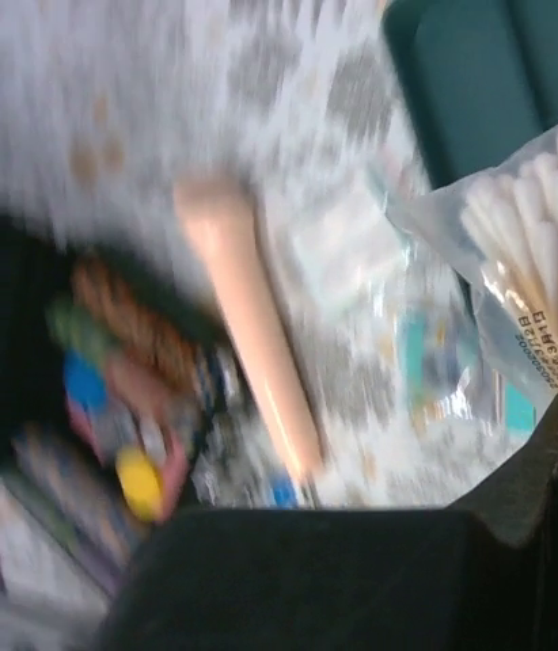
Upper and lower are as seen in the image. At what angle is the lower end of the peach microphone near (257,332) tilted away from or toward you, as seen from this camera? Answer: 0°
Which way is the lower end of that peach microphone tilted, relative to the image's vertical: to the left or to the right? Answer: right
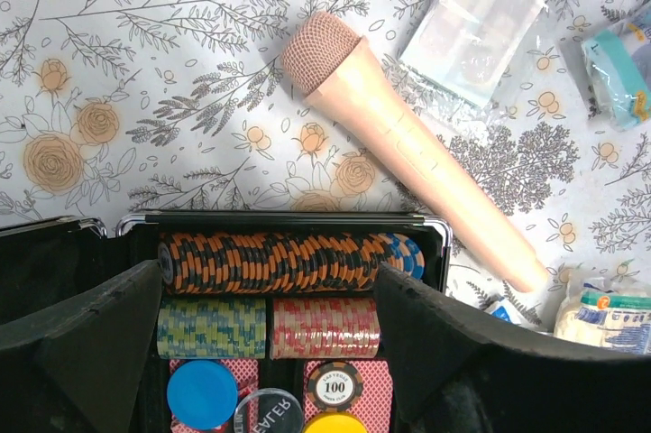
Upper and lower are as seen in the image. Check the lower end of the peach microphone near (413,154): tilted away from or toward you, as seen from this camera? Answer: away
